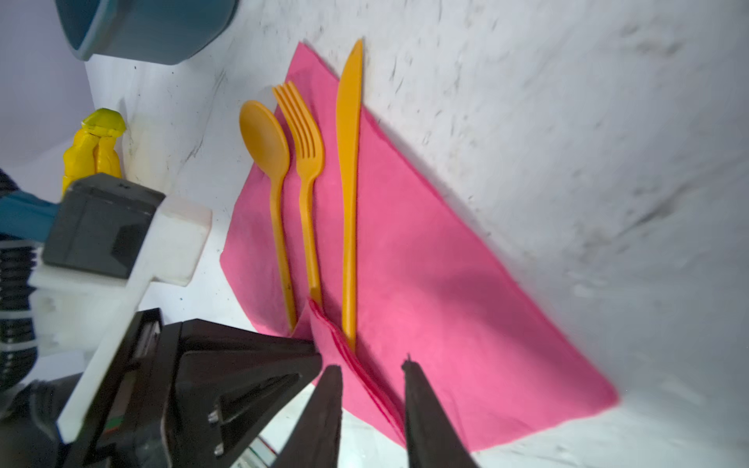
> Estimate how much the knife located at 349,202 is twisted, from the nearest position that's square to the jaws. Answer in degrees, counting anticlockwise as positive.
-1
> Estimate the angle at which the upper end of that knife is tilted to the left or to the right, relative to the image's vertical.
0 degrees
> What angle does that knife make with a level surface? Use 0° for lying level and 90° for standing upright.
0 degrees
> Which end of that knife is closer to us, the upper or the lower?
upper
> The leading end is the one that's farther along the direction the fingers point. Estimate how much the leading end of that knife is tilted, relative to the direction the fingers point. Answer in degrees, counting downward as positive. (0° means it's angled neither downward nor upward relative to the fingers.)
-75
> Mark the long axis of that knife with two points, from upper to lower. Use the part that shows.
348,38 and 350,351
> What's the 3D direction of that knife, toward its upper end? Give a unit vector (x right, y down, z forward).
x=0.02, y=-0.97, z=-0.23
